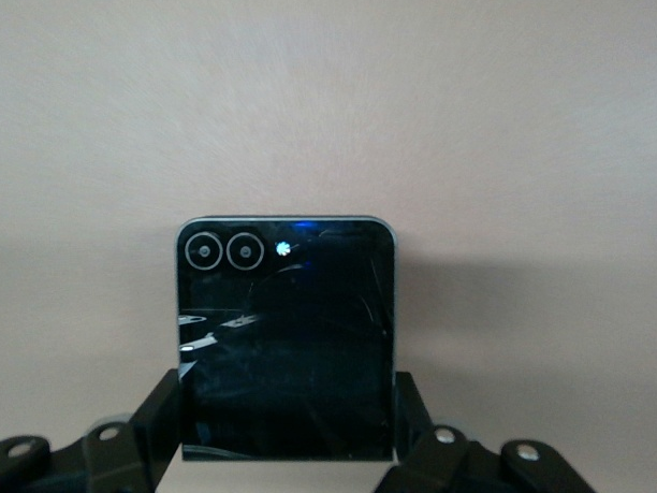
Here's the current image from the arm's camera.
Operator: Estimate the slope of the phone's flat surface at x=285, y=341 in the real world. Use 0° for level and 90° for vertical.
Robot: 3°
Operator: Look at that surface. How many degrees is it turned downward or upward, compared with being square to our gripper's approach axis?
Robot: 4° upward
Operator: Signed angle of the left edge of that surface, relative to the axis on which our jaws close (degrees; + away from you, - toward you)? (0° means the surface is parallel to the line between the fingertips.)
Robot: 0
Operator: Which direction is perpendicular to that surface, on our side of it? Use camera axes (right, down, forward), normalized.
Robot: (0.03, 0.06, -1.00)
